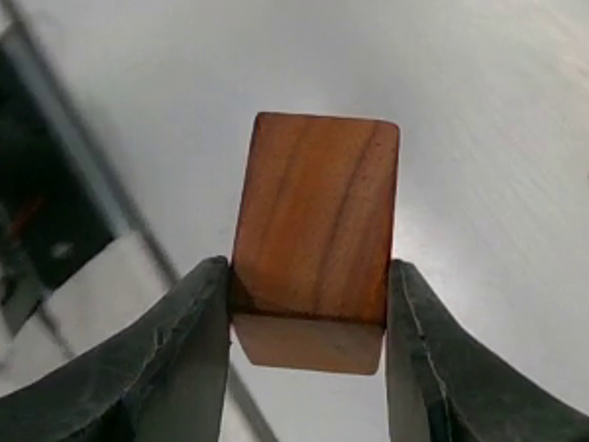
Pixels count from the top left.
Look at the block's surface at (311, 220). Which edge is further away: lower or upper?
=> Upper
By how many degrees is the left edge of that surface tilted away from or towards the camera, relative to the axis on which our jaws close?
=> Away by 2°
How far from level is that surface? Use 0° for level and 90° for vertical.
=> 25°
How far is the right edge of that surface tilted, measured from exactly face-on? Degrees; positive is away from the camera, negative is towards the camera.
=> -5
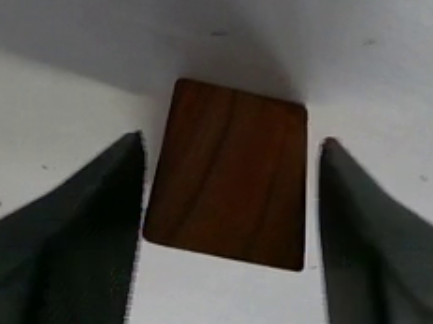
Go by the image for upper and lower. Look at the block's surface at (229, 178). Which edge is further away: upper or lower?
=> Upper
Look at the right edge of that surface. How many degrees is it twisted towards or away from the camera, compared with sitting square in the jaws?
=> Away by 12°
